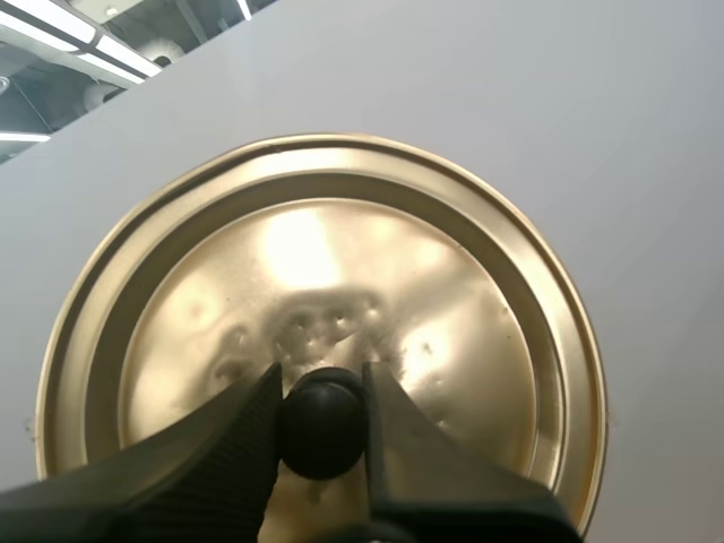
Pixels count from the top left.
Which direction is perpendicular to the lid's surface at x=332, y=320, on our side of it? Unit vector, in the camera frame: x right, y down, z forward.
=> (-0.04, -0.06, -1.00)
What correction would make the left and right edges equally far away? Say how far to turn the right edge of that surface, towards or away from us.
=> Turn it away from us by 6 degrees.
